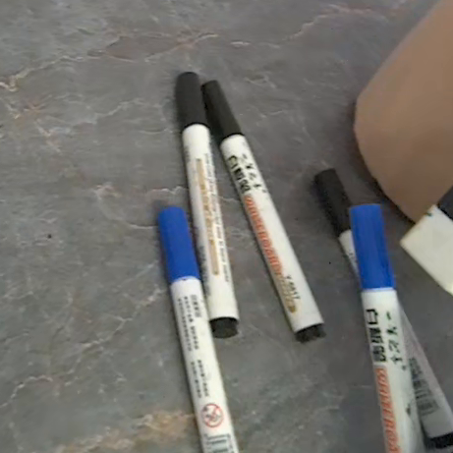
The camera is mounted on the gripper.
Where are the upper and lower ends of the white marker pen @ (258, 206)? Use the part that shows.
(207, 82) and (313, 339)

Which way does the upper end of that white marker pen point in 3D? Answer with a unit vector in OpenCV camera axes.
(-0.35, -0.90, 0.27)

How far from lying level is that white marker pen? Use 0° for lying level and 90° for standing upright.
0 degrees

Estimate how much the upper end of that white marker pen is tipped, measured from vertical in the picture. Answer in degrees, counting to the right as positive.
-22

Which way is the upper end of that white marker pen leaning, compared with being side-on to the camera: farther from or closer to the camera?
Farther

